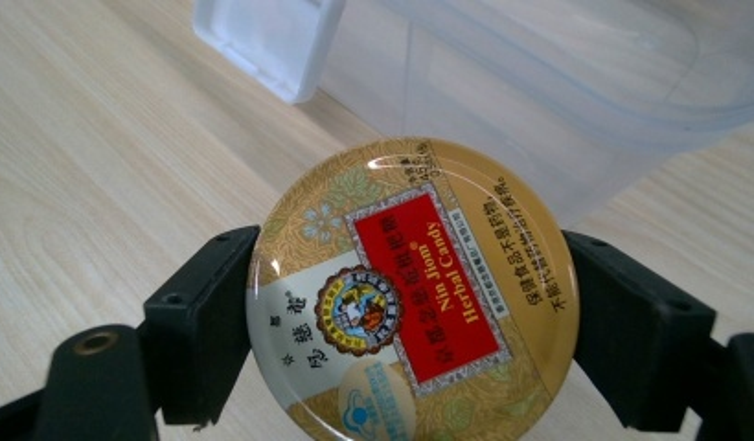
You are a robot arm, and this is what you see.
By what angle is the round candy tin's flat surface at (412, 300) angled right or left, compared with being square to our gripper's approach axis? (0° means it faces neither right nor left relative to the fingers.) 2° left
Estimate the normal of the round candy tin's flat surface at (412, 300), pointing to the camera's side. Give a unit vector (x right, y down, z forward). [0.00, -0.23, -0.97]
